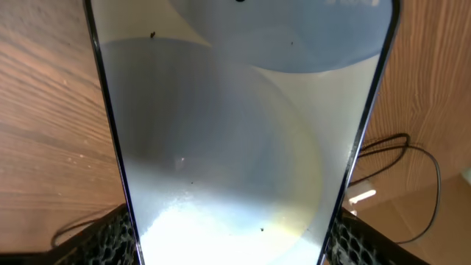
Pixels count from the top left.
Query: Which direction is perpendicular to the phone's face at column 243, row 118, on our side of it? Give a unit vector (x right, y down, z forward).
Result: x=-0.03, y=0.43, z=-0.90
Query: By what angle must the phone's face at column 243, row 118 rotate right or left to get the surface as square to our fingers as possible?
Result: Turn it 1° right
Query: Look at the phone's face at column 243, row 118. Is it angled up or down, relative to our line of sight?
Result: Down
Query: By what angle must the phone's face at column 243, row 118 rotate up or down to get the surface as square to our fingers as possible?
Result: 0°
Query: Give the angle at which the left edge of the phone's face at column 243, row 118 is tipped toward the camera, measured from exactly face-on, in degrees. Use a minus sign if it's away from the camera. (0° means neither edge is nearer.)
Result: 0
